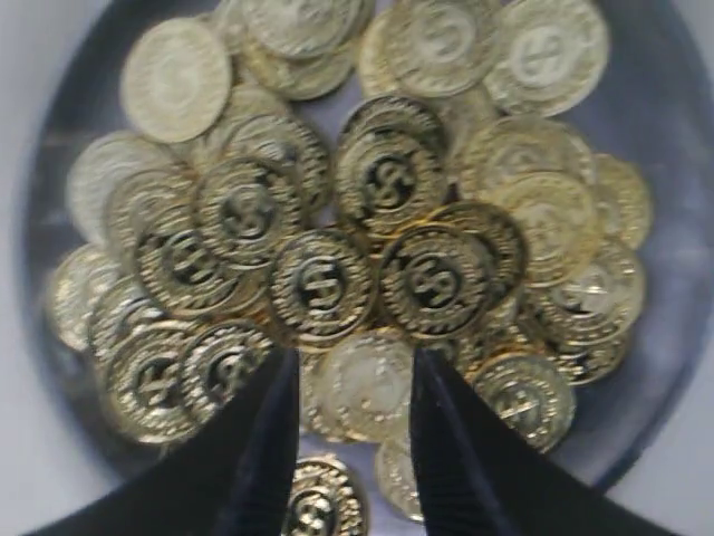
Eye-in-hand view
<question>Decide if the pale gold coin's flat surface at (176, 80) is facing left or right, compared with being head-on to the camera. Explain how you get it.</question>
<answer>Normal (right, down, forward): x=-0.12, y=0.12, z=-0.99
Result: Left.</answer>
